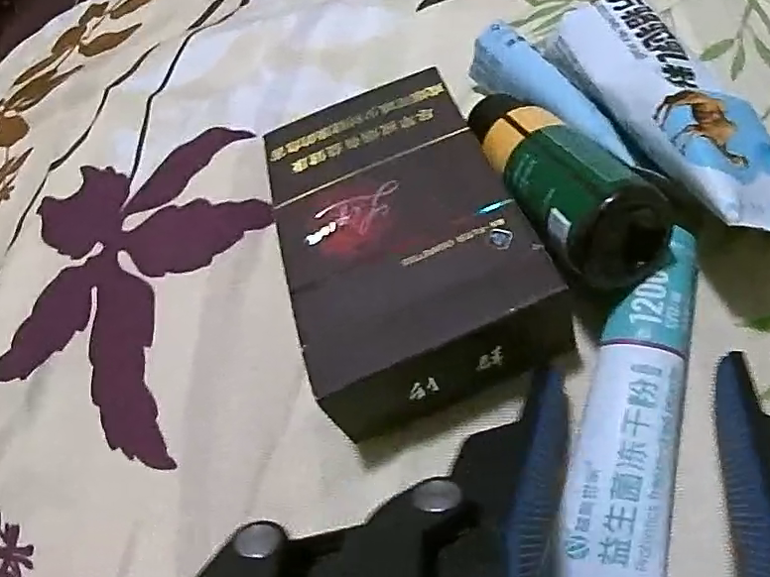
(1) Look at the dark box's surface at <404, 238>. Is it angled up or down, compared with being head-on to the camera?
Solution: up
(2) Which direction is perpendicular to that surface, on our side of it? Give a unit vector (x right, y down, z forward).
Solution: [-0.30, -0.55, -0.78]
